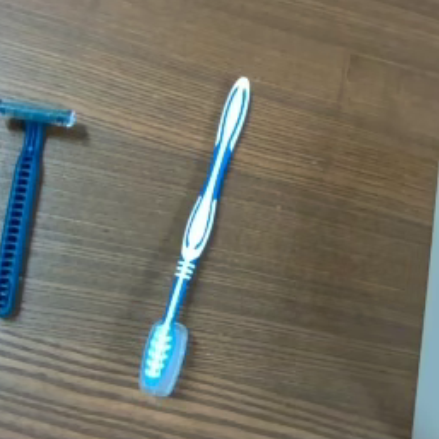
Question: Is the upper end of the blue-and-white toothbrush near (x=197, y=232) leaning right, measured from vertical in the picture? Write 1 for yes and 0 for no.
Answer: 1

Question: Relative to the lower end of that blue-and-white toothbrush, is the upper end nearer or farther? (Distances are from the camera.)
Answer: farther

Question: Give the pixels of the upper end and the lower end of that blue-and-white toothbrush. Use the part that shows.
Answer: (x=244, y=78) and (x=149, y=393)

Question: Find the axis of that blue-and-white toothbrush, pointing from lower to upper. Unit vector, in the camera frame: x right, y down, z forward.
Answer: [0.26, -0.90, 0.36]

